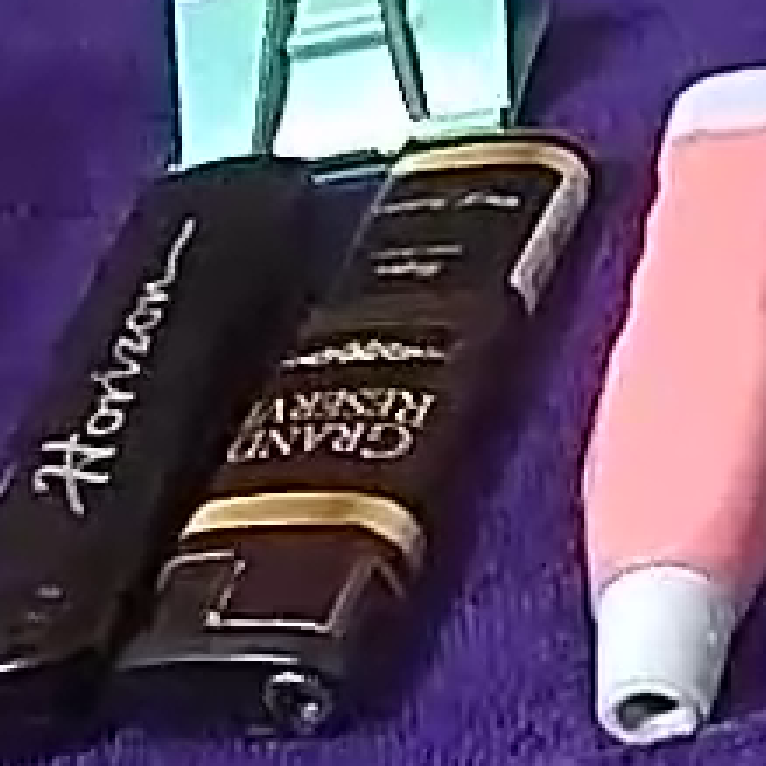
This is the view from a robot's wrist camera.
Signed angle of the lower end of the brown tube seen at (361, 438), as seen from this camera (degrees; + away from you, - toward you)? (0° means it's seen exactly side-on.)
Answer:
-45
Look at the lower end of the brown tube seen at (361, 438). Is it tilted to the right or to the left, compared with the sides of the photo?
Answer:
To the left
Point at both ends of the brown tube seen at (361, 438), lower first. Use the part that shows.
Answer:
(213, 764) and (529, 122)
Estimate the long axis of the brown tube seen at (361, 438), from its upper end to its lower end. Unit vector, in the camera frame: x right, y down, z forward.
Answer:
[-0.31, 0.64, -0.71]
